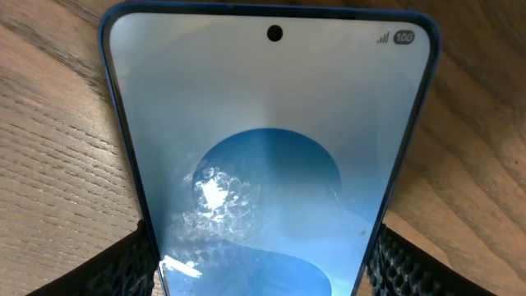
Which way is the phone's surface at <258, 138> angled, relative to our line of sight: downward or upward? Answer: down
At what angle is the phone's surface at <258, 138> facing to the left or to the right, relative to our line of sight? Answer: right by 1 degree
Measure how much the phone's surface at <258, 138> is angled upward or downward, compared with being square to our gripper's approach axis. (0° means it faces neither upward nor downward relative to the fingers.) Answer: down by 1 degree
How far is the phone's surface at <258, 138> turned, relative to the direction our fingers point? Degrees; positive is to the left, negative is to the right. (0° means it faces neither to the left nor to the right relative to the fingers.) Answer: -3
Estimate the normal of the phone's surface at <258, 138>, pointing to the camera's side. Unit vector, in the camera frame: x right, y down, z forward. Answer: (0.04, 0.45, -0.89)
